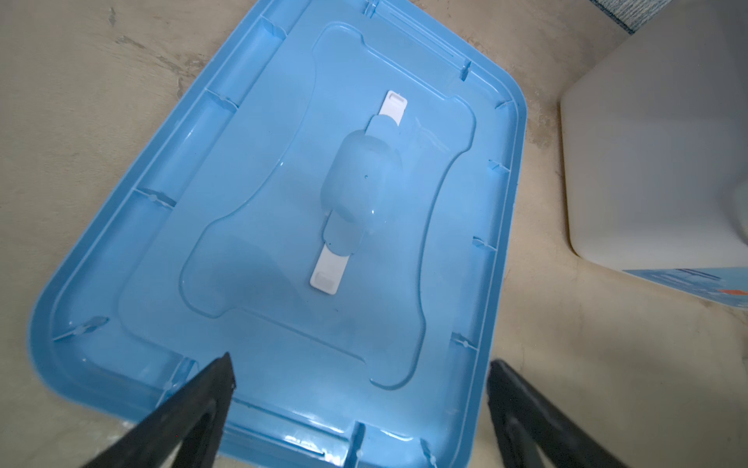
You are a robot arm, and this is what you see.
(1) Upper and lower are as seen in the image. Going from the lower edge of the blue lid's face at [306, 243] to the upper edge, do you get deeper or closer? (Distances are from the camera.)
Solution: Deeper.
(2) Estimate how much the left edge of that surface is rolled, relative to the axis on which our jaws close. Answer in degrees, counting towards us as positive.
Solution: 17
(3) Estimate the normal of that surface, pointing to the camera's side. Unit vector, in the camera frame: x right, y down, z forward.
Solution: [0.35, -0.22, -0.91]
